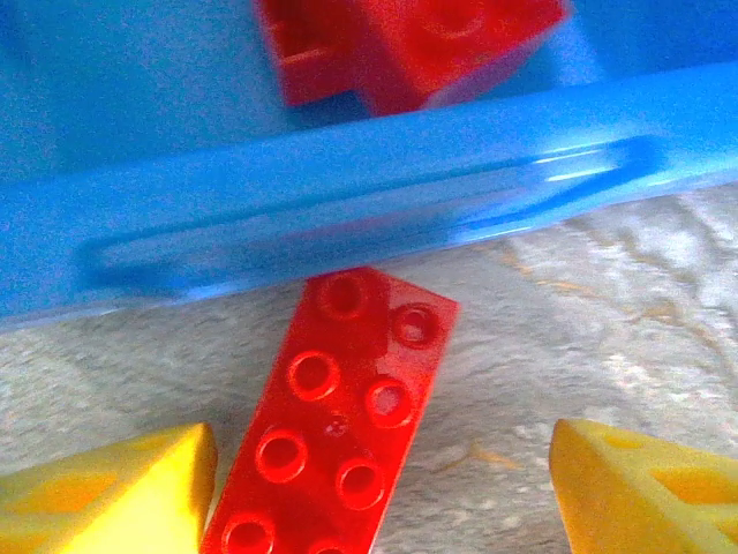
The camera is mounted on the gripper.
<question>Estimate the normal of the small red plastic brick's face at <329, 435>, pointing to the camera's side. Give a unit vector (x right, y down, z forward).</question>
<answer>x=0.11, y=-0.15, z=-0.98</answer>
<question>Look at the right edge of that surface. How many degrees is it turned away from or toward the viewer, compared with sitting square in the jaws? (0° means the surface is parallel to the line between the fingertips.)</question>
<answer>Away by 8 deg.</answer>
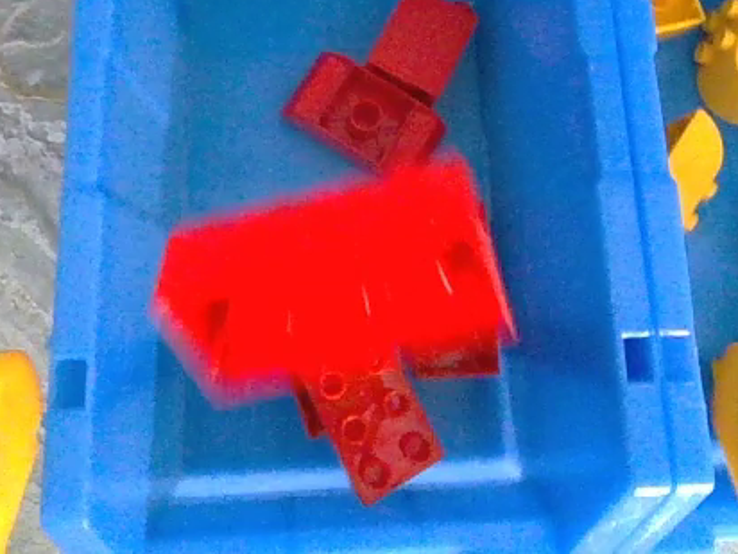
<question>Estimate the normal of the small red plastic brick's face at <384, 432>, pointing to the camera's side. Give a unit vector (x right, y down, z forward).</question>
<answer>x=0.00, y=-0.04, z=-1.00</answer>
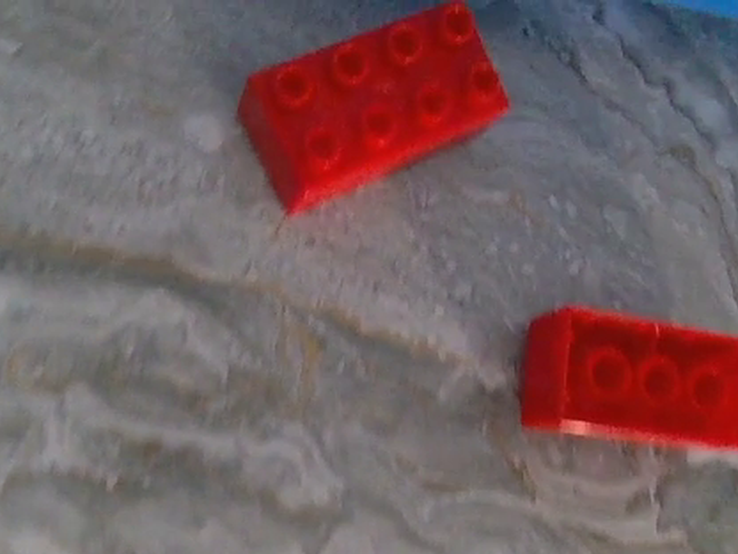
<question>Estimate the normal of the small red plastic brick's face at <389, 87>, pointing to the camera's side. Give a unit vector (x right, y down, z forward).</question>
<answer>x=0.33, y=-0.22, z=-0.92</answer>
